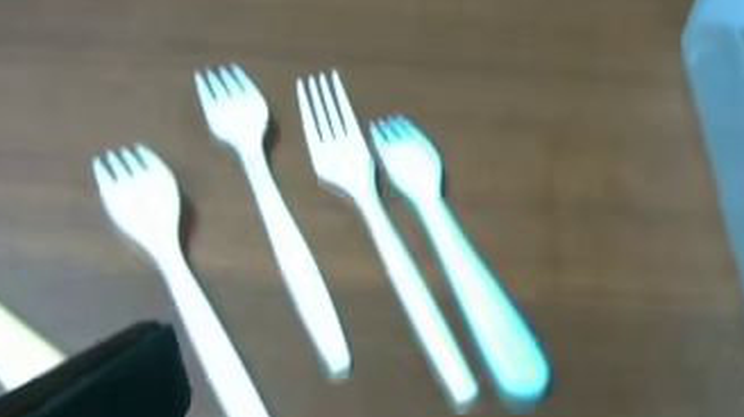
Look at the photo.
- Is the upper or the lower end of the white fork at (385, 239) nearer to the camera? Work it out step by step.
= Ends: upper (303, 78); lower (470, 405)
Axis, lower to upper (right, down, forward): (-0.39, -0.76, 0.51)
Result: lower
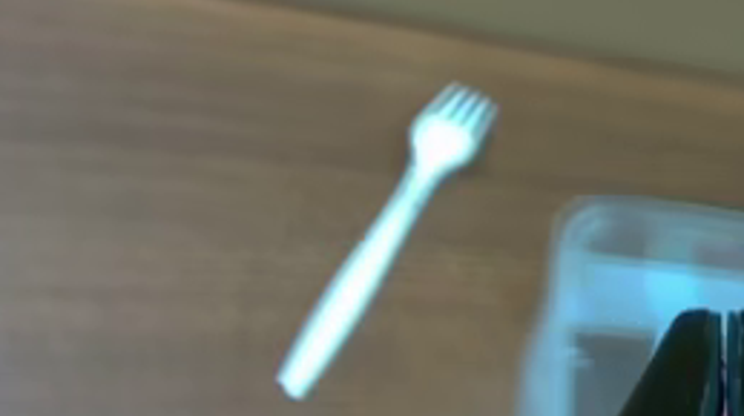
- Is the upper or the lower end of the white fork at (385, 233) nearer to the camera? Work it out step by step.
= Ends: upper (474, 90); lower (286, 395)
Axis, lower to upper (right, down, forward): (0.45, -0.75, 0.48)
Result: lower
